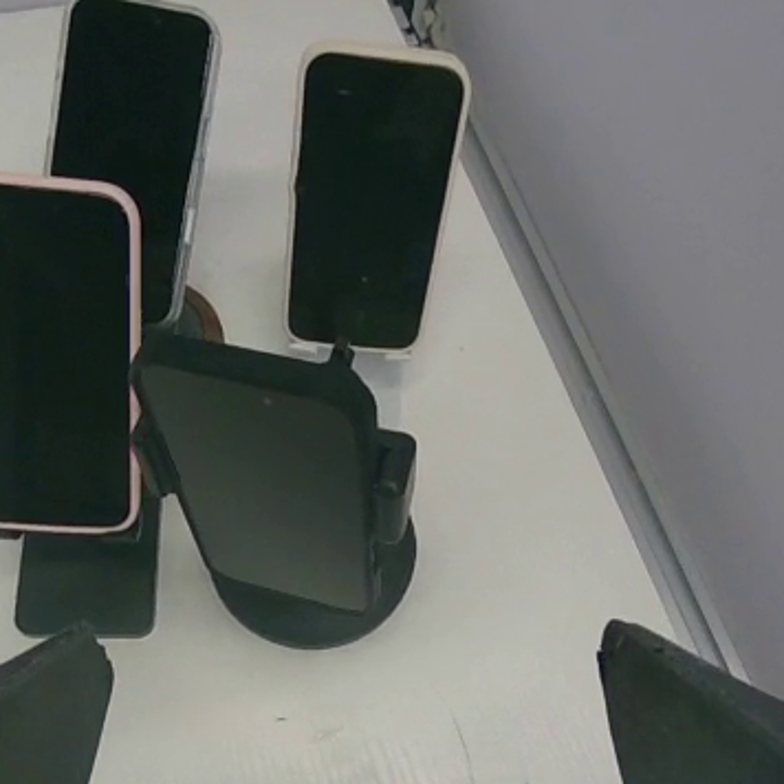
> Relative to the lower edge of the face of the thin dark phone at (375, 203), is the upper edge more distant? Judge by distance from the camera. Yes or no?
no
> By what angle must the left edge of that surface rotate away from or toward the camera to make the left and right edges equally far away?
0°
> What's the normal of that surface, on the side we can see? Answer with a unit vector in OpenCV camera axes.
[0.02, 0.62, -0.78]
